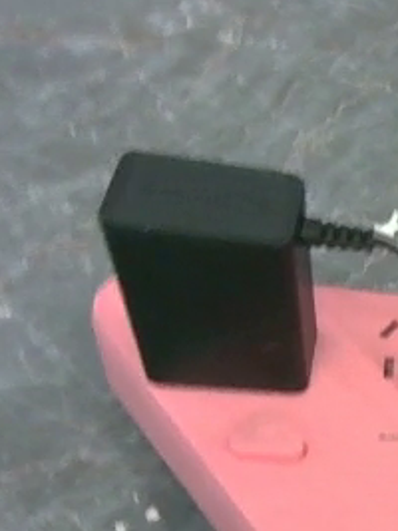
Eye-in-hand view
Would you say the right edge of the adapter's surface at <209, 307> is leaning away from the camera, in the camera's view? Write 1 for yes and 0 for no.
0
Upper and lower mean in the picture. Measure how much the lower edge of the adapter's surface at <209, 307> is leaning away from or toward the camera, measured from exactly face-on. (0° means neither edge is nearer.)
away from the camera by 44 degrees
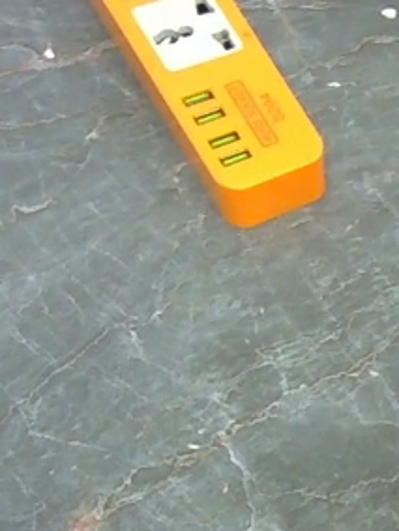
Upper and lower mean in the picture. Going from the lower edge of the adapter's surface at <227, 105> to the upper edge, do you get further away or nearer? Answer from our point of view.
further away
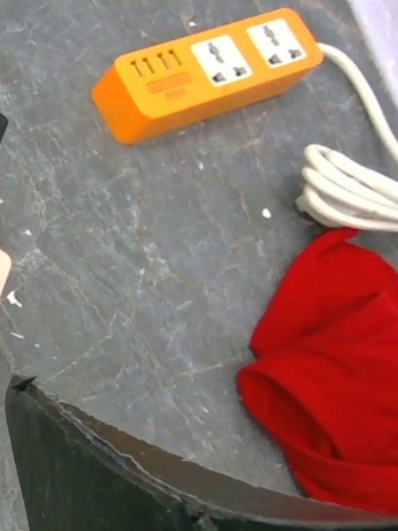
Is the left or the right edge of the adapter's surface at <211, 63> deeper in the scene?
the right edge
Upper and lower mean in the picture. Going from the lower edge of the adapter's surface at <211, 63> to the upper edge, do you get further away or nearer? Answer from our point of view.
further away
